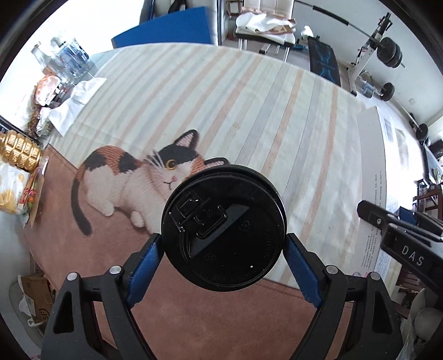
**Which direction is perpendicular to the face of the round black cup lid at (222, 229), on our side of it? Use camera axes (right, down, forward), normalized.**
x=-0.04, y=0.03, z=-1.00

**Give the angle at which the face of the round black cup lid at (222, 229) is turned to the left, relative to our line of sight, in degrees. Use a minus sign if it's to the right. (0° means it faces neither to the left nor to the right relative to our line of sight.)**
2

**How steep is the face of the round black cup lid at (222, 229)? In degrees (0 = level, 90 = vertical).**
18 deg.

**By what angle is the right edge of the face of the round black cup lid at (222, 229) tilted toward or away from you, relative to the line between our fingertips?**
3 deg toward me.

